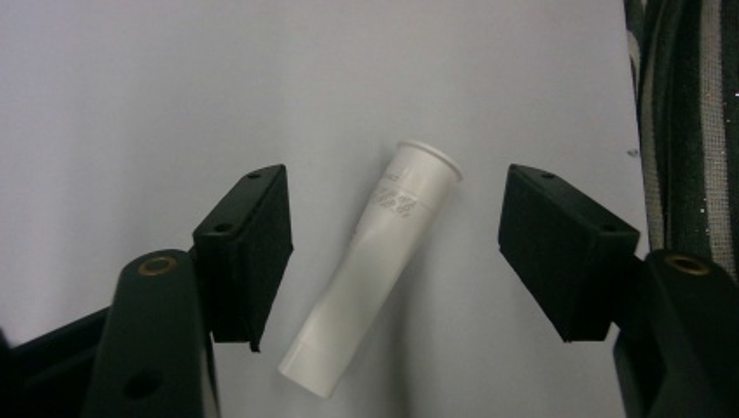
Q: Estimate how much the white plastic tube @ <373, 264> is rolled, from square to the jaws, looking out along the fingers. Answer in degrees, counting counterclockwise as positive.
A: -31
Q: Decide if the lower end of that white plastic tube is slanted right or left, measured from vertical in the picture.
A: Left.
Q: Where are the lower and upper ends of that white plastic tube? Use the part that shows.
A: <305, 388> and <436, 149>
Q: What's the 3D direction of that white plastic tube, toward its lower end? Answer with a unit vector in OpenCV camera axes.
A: [-0.48, 0.87, -0.07]
